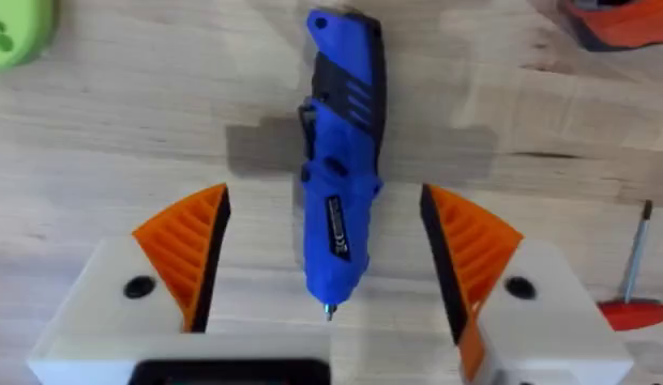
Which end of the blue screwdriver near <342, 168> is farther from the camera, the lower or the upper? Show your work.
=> Ends: lower <328, 320>; upper <357, 11>
Axis, upper to lower (right, down, forward): [-0.08, 0.93, 0.37]
Result: lower
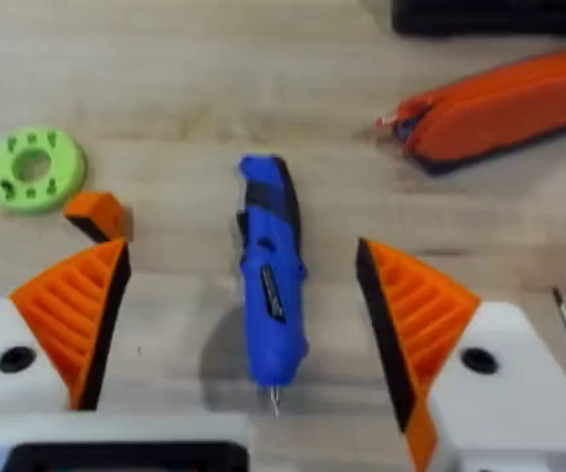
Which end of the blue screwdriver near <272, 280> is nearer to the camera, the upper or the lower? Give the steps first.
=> Ends: upper <270, 154>; lower <275, 415>
Axis, lower to upper (right, down, forward): [-0.03, -0.95, 0.32]
Result: lower
